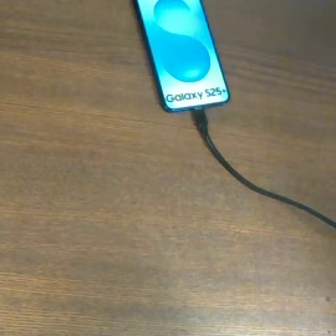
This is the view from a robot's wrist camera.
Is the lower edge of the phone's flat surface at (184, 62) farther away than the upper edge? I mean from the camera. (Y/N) N
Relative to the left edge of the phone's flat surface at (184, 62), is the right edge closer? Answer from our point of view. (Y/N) N
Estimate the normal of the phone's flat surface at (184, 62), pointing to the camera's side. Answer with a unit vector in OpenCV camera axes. x=0.33, y=-0.29, z=-0.90
